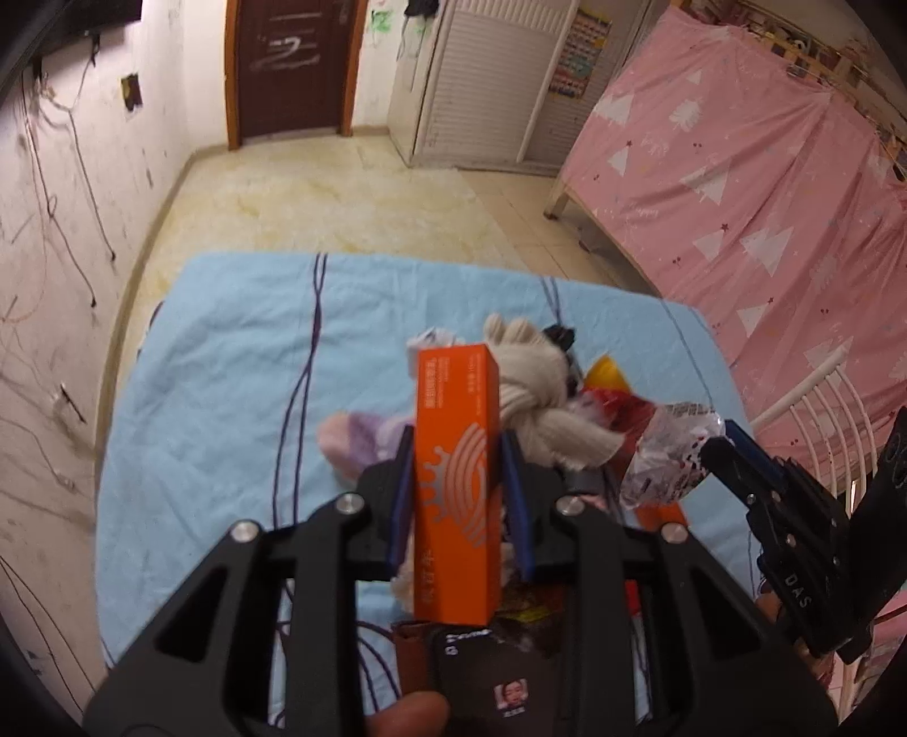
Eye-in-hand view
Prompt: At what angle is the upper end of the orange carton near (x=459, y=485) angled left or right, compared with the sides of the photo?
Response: 1 degree right.

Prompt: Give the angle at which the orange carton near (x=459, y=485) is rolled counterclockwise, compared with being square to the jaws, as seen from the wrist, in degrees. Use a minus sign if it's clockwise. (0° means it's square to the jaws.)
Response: -1

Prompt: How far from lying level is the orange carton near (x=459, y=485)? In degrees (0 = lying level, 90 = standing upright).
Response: 16 degrees.

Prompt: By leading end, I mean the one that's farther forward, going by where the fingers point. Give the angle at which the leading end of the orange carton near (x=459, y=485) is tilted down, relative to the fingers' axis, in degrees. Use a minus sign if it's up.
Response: -56

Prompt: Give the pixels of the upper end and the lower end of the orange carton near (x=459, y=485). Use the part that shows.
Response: (x=461, y=343) and (x=456, y=625)

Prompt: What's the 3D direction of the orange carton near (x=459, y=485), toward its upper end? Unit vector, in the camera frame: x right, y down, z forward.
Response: (0.02, -0.95, 0.30)

